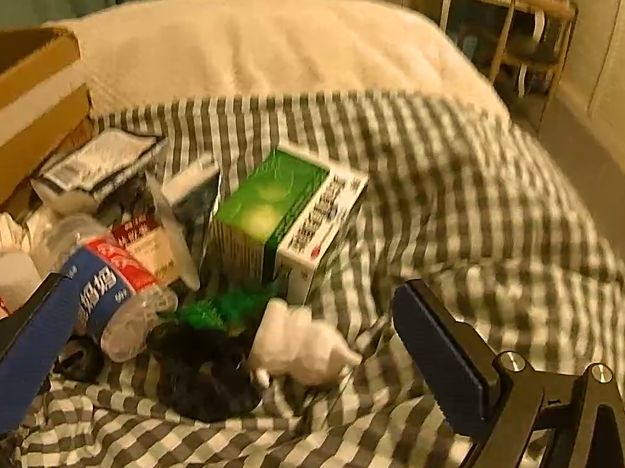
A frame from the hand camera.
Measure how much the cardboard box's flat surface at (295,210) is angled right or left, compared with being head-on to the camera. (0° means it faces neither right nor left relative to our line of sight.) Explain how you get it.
Normal (right, down, forward): x=0.10, y=-0.55, z=-0.83
Result: right by 4 degrees
